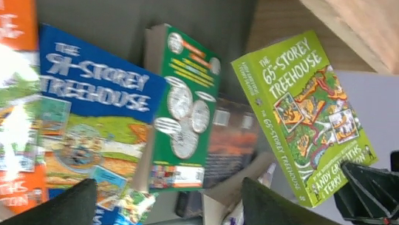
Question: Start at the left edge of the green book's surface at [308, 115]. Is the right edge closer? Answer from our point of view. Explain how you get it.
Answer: Normal (right, down, forward): (0.45, -0.27, -0.85)
Result: no

